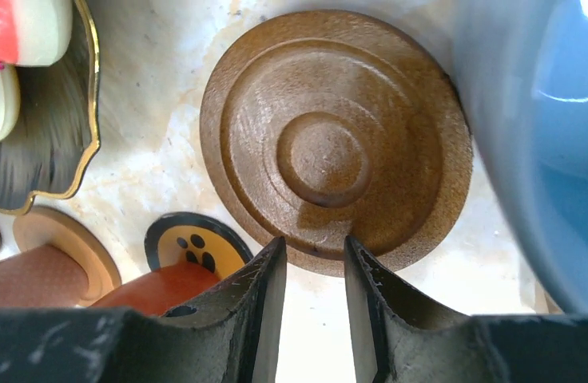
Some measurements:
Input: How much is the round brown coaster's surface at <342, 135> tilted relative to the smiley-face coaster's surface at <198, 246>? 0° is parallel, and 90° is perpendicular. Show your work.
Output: Normal (right, down, forward): (-0.42, 0.44, -0.79)
Other normal: (-0.40, 0.45, -0.80)
Result: 2 degrees
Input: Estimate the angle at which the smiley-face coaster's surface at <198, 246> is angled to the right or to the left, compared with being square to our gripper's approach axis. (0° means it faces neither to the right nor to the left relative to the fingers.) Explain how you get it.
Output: Normal (right, down, forward): (-0.40, 0.45, -0.80)
Fingers: (0.06, -0.76, 0.65)
Result: 21 degrees to the left
